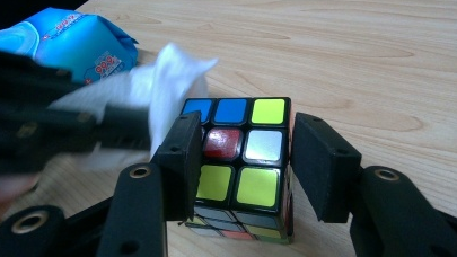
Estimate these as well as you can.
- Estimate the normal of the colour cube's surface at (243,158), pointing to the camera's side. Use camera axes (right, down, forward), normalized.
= x=-0.23, y=-0.45, z=-0.86
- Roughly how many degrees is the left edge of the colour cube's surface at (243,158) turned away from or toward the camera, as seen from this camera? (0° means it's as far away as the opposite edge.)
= Away by 11°.
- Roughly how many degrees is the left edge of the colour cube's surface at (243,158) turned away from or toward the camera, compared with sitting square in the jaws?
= Away by 15°.
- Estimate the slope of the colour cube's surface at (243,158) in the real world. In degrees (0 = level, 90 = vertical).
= 9°.
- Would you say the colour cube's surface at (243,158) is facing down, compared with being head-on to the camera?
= No.
